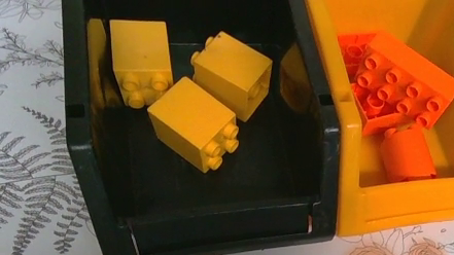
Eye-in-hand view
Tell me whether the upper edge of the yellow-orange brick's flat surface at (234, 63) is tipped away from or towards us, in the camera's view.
away from us
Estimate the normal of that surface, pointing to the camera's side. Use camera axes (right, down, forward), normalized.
x=-0.01, y=-0.56, z=-0.83
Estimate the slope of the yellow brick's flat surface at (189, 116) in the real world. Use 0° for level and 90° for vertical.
5°
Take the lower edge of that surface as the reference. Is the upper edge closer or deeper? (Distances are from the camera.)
deeper
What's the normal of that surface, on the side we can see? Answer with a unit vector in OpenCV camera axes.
x=-0.04, y=-0.51, z=-0.86
